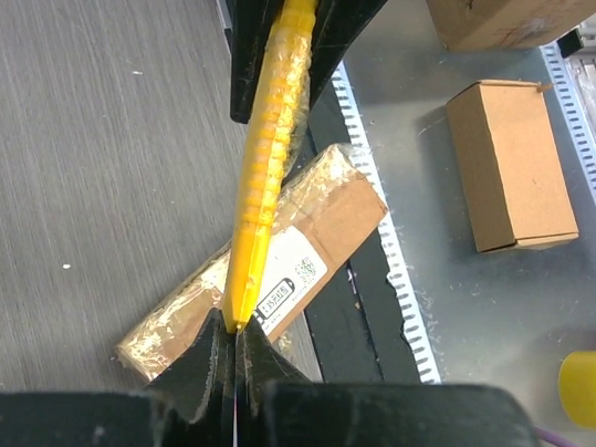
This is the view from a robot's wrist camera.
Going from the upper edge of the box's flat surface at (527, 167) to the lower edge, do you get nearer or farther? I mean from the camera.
nearer
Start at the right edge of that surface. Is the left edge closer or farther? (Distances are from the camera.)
closer
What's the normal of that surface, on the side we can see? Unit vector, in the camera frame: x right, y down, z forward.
(0.39, -0.28, -0.88)
